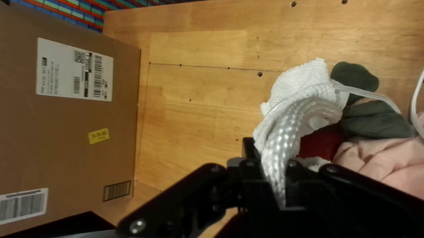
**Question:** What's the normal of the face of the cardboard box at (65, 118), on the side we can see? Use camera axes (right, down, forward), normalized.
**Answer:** (0.85, 0.06, -0.53)

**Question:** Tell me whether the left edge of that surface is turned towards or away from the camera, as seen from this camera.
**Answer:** Towards.

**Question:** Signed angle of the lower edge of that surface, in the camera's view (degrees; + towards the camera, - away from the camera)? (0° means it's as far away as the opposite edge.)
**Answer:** -4

